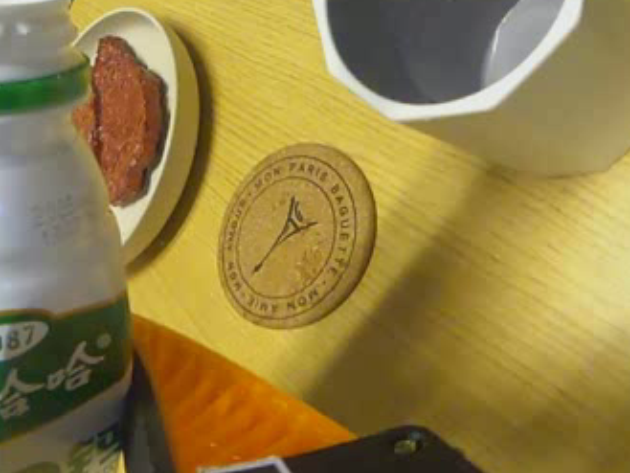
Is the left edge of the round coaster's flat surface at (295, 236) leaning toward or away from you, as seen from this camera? away
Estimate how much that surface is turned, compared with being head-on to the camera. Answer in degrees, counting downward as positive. -11
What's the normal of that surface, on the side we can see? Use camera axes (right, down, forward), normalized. x=-0.62, y=-0.14, z=-0.77
